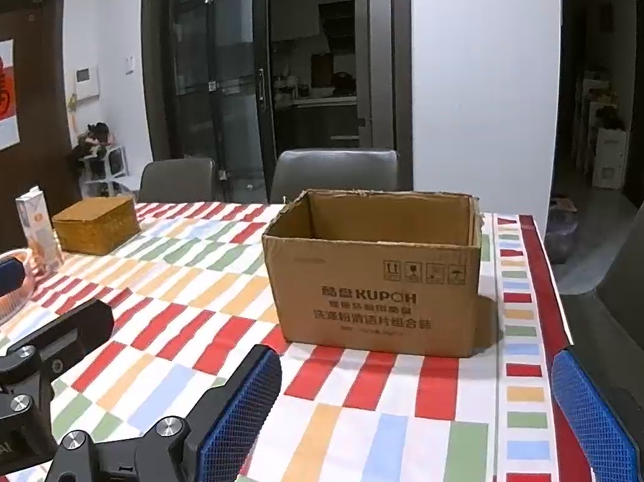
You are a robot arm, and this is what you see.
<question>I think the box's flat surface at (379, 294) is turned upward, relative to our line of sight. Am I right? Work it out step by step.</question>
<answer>Normal (right, down, forward): (-0.33, 0.47, -0.82)
Result: Nope</answer>
